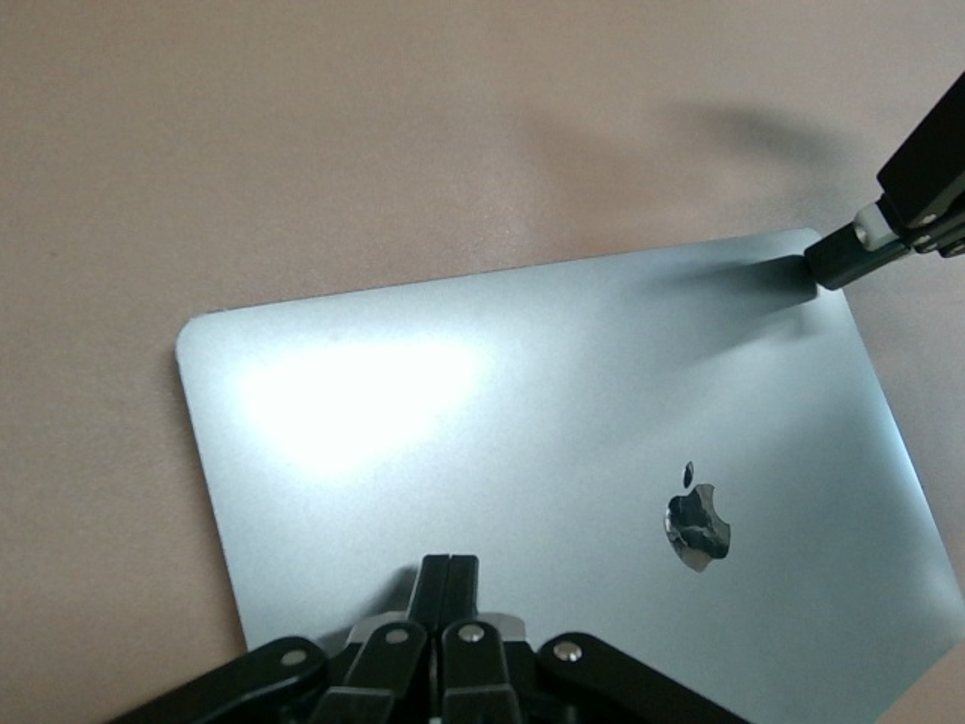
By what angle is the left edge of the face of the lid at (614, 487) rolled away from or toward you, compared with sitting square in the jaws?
26° toward me
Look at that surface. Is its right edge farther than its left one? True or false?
true
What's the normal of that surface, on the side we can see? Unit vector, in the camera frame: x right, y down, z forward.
[0.43, -0.25, -0.87]
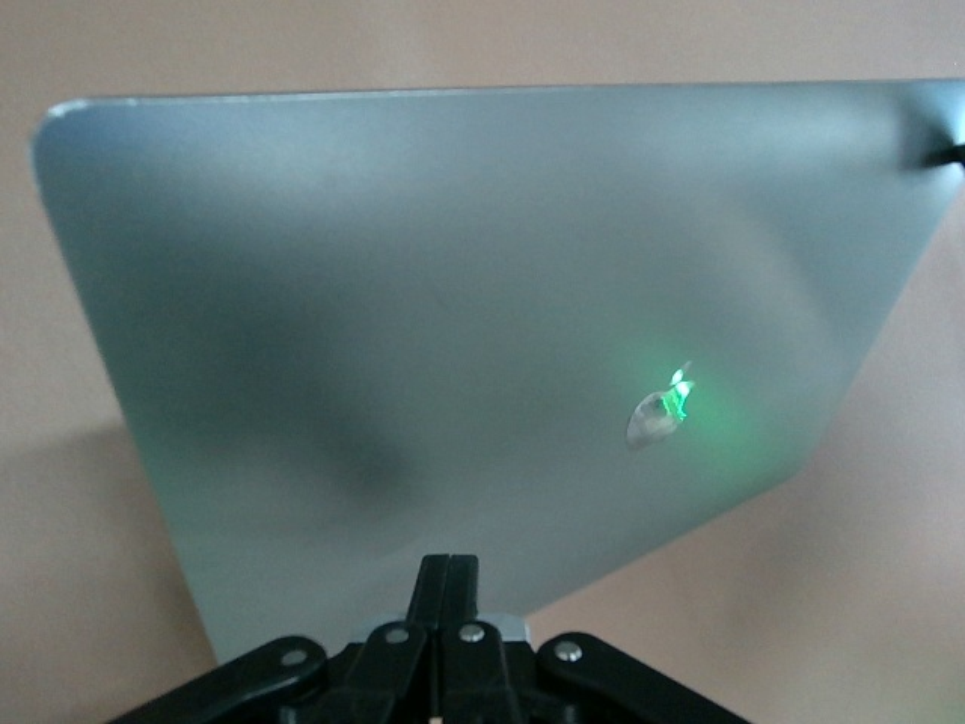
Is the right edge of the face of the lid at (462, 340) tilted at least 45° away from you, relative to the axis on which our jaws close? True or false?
false
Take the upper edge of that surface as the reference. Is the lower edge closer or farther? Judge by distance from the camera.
farther
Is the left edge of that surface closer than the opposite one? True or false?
true
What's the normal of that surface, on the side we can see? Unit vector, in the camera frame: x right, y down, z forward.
[0.48, 0.53, -0.70]
